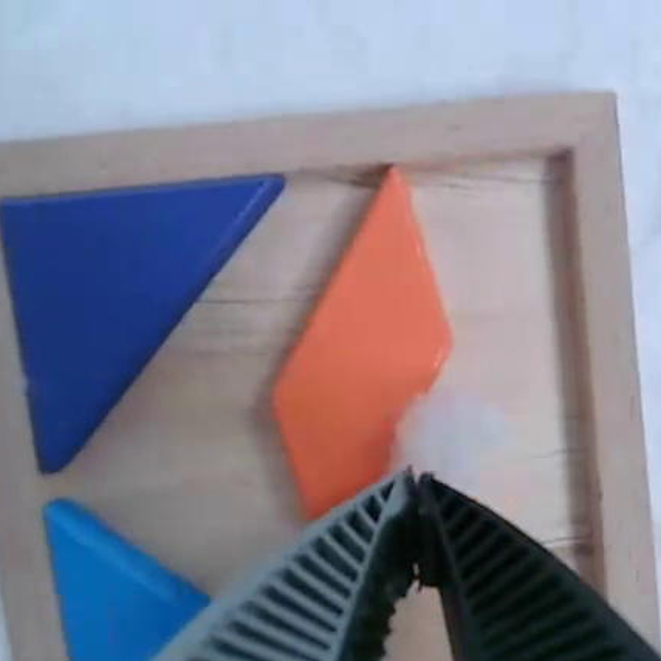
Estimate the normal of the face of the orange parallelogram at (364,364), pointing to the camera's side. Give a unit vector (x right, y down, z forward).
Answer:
(-0.05, -0.01, -1.00)
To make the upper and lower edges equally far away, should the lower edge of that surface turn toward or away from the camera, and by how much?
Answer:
turn it toward the camera by 2°
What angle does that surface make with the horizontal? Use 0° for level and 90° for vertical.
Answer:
2°
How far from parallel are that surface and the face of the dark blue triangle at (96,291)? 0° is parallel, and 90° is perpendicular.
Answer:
6°
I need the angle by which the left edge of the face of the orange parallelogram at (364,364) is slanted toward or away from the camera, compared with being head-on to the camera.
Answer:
0°
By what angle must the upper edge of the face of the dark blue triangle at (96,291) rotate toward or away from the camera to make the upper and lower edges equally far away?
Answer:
turn it toward the camera by 6°
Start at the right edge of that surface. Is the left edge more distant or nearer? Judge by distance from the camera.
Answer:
more distant
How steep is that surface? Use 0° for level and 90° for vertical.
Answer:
5°
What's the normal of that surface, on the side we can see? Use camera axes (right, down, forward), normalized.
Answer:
(-0.16, -0.05, -0.99)
